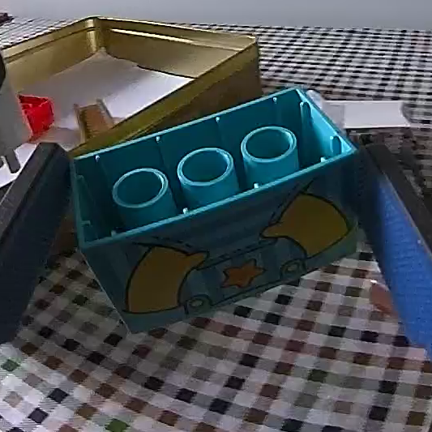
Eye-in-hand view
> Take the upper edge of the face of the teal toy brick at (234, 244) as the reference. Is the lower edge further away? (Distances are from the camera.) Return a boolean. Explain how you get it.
Normal (right, down, forward): (0.28, 0.67, -0.69)
Result: True
